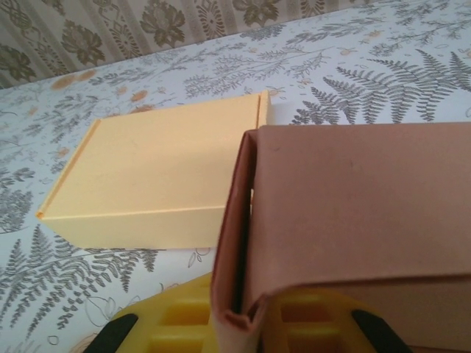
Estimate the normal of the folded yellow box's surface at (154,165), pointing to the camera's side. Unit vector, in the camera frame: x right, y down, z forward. (-0.25, -0.63, -0.73)
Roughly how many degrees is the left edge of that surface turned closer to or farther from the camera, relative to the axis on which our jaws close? farther from the camera by 13°
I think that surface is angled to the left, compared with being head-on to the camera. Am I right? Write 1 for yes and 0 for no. 1
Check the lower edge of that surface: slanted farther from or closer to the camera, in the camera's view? closer to the camera
